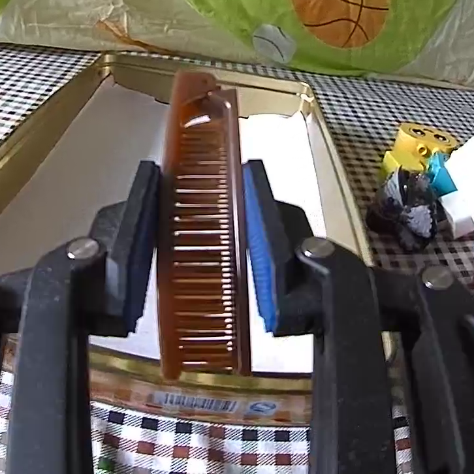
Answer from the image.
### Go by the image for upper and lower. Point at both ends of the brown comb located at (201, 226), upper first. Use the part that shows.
(199, 71) and (202, 379)

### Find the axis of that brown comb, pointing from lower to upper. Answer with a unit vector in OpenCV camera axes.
[-0.05, -0.97, 0.24]

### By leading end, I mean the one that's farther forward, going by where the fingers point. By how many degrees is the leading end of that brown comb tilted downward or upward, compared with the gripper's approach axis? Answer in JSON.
{"direction": "up", "degrees": 37}

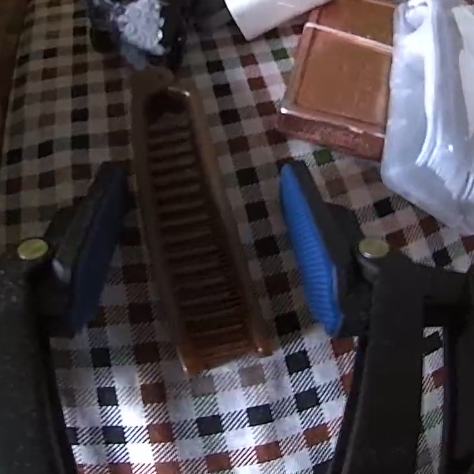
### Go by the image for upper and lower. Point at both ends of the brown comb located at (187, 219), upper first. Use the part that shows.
(156, 67) and (222, 368)

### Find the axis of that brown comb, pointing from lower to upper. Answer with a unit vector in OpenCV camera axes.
[-0.25, -0.93, 0.27]

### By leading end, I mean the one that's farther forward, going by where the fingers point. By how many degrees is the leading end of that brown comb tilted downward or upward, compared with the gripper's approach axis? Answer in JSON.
{"direction": "up", "degrees": 33}

